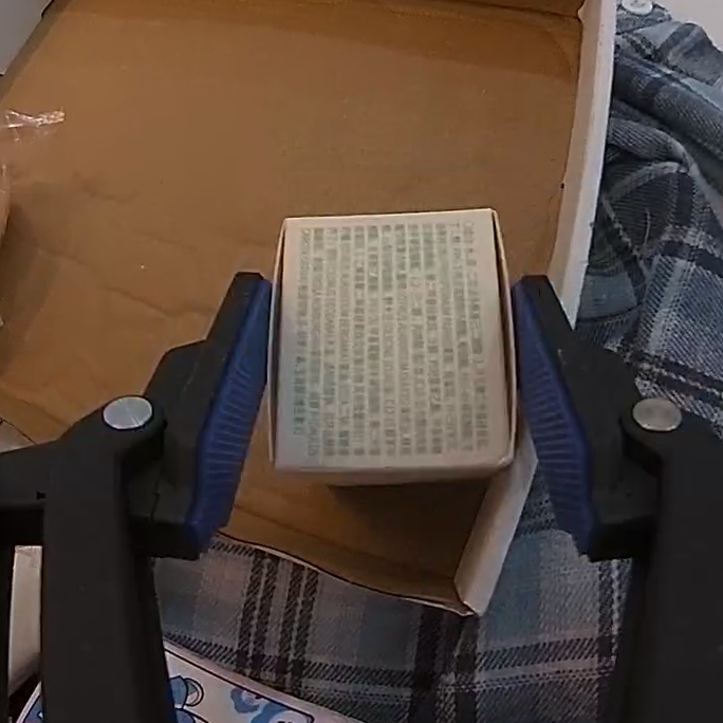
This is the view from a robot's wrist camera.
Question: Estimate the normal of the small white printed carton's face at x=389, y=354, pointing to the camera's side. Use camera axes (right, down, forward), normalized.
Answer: x=-0.11, y=-0.17, z=-0.98

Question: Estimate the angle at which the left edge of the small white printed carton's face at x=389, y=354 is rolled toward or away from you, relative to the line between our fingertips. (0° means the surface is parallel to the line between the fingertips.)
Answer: 5 degrees away

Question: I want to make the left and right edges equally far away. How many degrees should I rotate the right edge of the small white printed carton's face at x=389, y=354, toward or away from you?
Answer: turn it 4 degrees away from me

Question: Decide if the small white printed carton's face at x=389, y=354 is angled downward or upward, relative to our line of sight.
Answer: up

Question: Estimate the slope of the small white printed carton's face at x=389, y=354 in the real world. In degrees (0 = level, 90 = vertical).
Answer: 5 degrees

